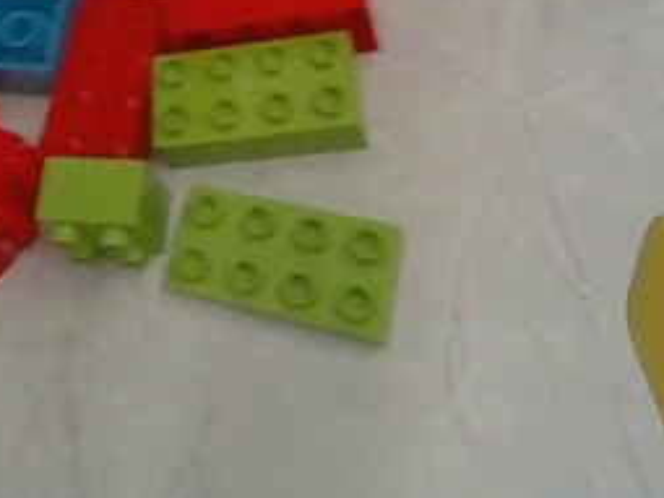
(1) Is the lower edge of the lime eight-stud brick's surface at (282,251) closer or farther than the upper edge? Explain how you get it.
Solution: Normal (right, down, forward): [-0.13, -0.25, -0.96]
Result: Closer.
